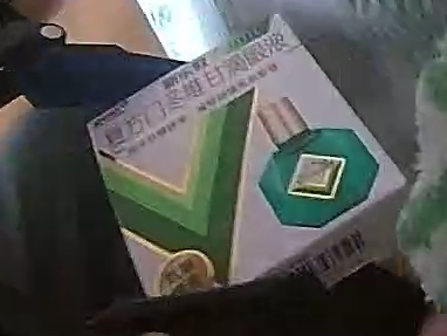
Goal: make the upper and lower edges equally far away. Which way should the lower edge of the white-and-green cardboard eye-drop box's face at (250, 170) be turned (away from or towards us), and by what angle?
Turn it 38° away from us
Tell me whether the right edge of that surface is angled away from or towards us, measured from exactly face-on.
Towards us
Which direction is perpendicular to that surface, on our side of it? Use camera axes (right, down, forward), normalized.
x=-0.41, y=-0.57, z=-0.71
